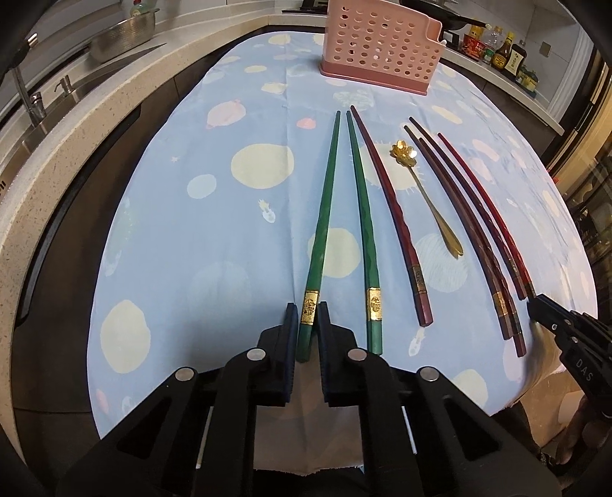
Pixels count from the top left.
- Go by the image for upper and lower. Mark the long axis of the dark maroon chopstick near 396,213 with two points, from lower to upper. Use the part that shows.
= 426,326 and 351,105
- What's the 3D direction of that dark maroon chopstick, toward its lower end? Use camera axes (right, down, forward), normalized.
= x=0.09, y=0.88, z=-0.46
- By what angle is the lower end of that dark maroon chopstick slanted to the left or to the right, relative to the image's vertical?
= 19 deg to the right.
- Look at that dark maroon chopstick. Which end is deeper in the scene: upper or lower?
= The upper end.
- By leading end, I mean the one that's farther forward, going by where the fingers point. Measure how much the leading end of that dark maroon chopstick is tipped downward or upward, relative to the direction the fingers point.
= 47 deg upward.
